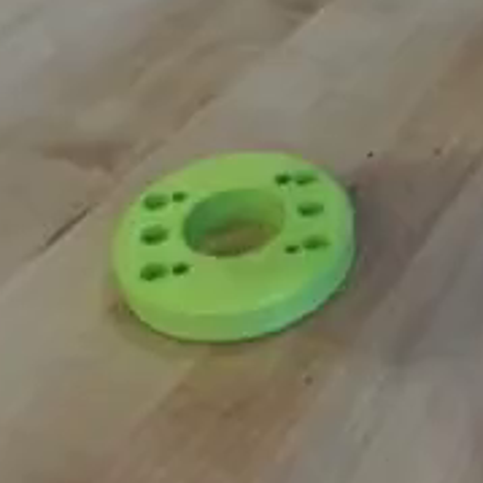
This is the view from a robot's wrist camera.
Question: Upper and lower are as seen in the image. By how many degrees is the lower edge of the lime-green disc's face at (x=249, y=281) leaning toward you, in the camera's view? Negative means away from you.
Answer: 43

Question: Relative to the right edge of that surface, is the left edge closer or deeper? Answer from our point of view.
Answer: Deeper.

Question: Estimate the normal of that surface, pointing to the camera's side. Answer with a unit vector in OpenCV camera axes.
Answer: [-0.15, -0.70, -0.69]

